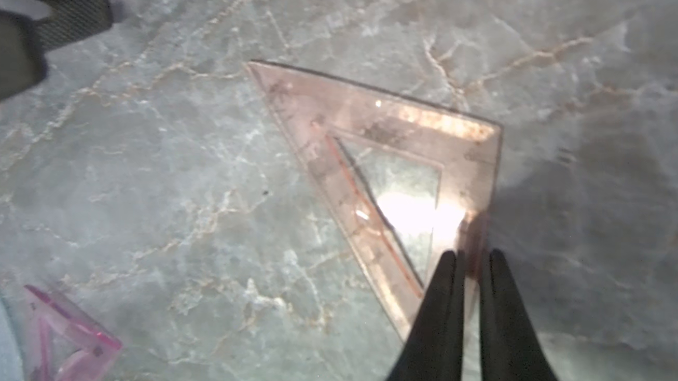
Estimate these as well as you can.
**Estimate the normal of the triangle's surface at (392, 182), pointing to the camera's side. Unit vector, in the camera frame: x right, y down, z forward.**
x=-0.60, y=0.37, z=-0.70

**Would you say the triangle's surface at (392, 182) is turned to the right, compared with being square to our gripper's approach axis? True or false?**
false

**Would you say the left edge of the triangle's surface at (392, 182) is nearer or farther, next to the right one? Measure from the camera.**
farther

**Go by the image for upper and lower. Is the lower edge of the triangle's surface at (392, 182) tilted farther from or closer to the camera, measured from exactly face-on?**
farther from the camera

